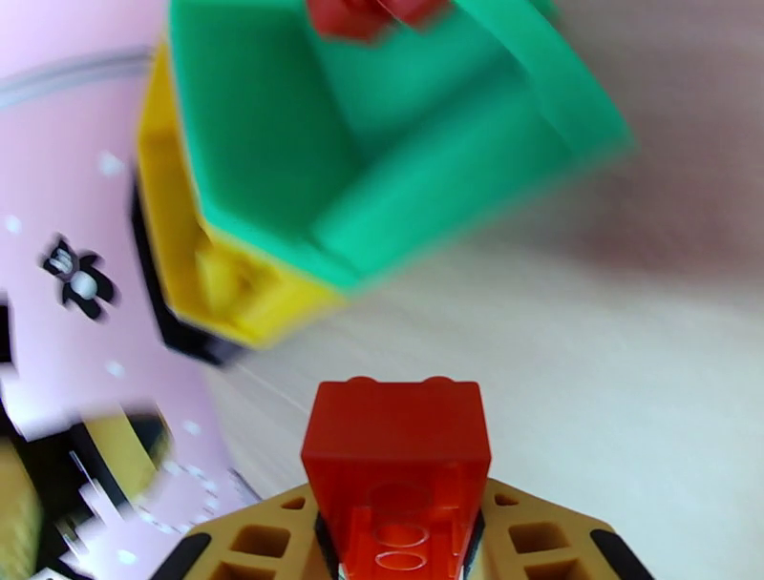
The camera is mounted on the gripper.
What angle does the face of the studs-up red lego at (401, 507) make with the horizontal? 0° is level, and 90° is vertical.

42 deg

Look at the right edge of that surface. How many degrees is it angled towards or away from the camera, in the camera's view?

towards by 4 deg

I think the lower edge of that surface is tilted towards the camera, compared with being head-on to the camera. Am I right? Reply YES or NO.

NO

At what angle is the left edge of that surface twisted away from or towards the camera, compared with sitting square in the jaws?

away by 3 deg

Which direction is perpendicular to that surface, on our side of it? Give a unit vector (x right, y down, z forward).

(-0.09, 0.32, -0.94)

